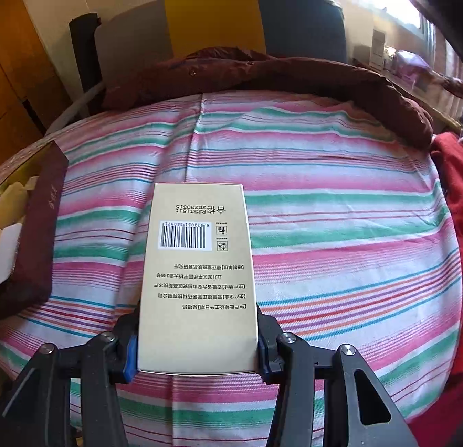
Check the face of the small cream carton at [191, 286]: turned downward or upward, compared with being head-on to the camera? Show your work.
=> Normal (right, down, forward): (0.15, -0.54, -0.83)
Result: up
